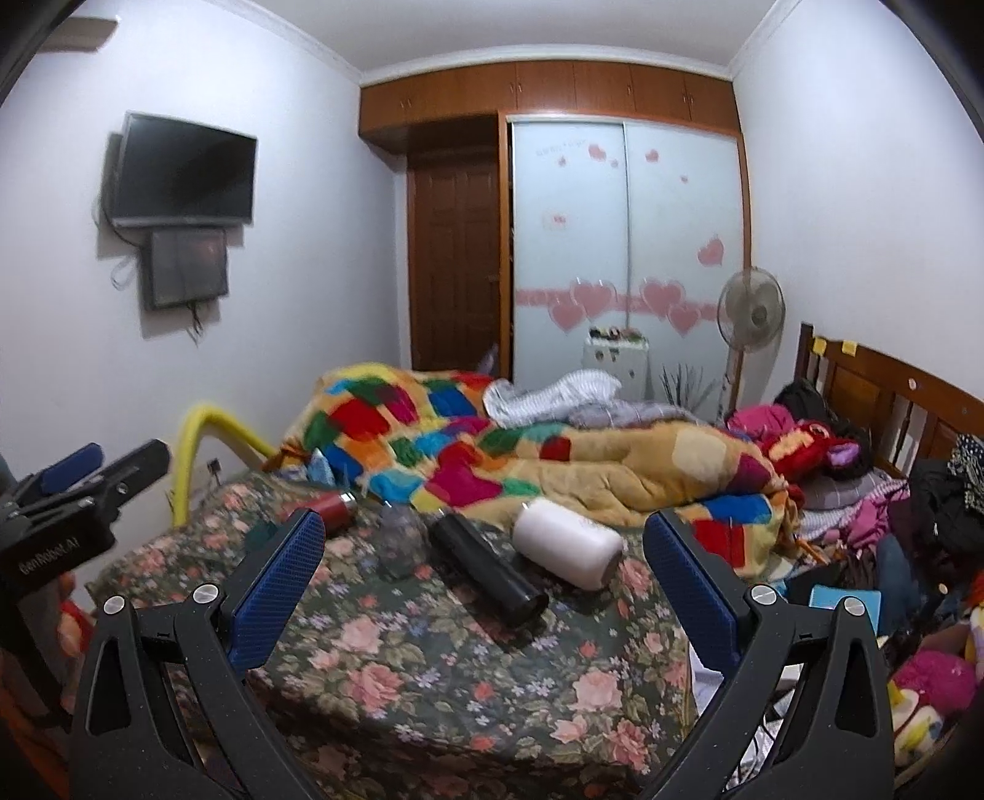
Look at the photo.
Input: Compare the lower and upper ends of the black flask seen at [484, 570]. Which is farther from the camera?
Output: upper
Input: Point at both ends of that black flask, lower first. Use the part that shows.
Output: [534, 620] and [436, 517]
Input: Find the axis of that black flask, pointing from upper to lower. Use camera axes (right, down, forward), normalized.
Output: x=0.57, y=0.30, z=-0.77
